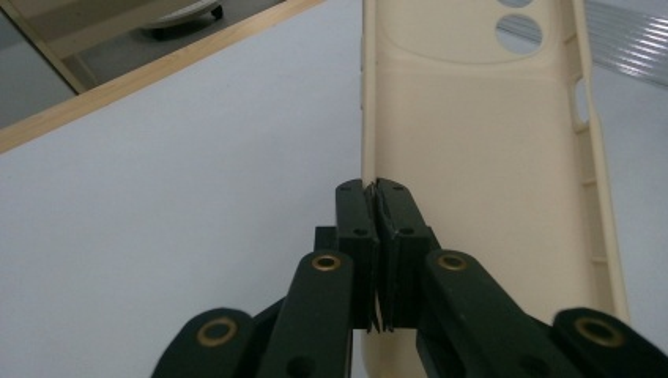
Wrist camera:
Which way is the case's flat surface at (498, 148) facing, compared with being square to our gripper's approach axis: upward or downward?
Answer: Upward.
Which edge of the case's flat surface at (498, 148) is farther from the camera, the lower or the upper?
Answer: The upper edge.
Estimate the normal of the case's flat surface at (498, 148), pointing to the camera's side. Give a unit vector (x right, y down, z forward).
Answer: [0.02, -0.20, -0.98]
